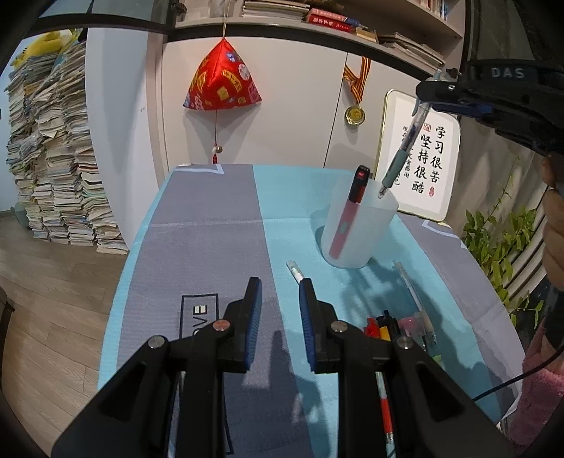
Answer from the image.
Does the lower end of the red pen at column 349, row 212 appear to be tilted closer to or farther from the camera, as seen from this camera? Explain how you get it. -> Ends: lower column 332, row 258; upper column 364, row 166
Axis, upper to lower (right, down, forward): (-0.09, 0.73, 0.68)
Result: farther from the camera
